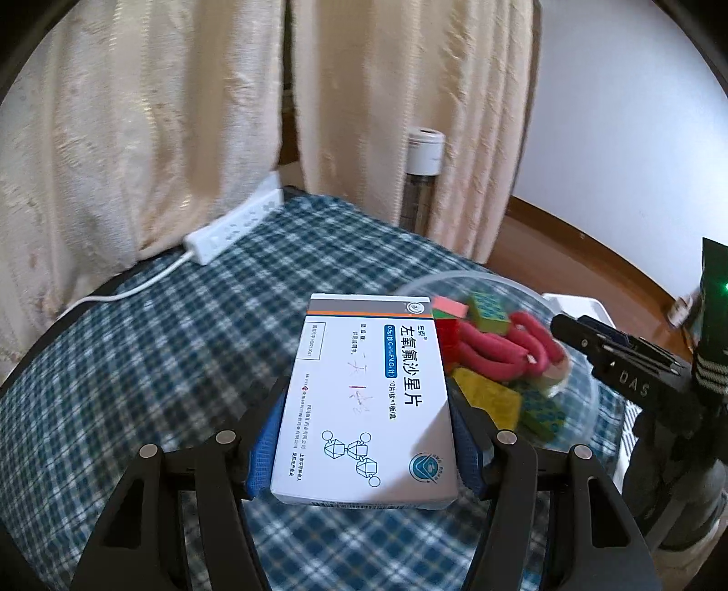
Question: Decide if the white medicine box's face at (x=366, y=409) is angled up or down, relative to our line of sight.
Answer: Up.

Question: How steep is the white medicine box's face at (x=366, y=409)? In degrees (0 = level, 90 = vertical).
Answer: 2°.

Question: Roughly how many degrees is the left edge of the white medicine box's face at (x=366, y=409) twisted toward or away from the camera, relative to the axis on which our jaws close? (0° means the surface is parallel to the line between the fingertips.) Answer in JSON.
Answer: {"direction": "none", "degrees": 0}

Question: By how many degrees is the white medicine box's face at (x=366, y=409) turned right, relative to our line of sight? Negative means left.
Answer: 1

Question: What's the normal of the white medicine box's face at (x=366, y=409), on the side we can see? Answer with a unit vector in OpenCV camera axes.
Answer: x=0.01, y=-0.74, z=-0.67

